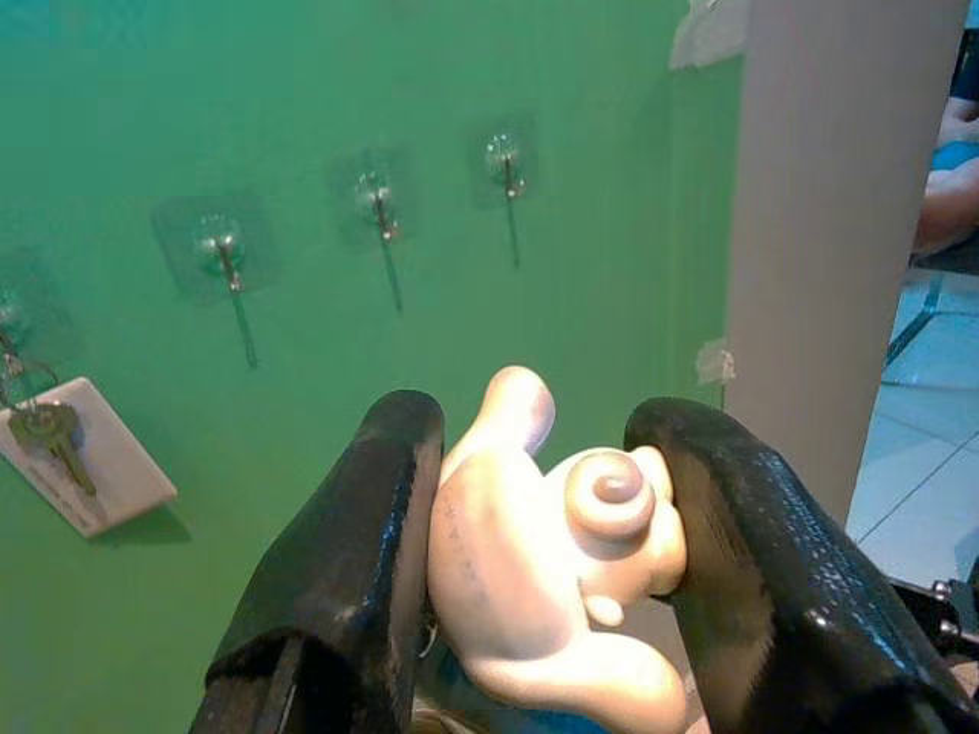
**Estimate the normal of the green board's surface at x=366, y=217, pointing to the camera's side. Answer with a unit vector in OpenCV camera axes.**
[0.57, 0.31, -0.76]

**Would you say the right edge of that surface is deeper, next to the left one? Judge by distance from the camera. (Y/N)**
Y

